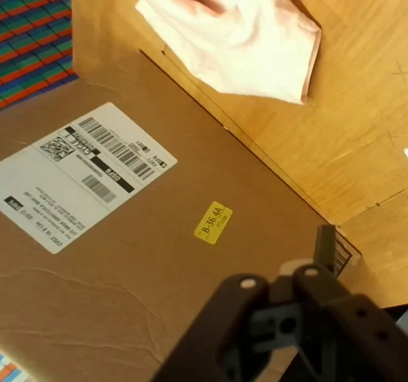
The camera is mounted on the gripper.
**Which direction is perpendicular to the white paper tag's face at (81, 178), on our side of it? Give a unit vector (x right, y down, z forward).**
[0.20, -0.42, -0.88]

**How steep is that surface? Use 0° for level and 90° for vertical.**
88°

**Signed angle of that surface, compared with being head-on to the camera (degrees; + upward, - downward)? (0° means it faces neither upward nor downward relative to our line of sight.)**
27

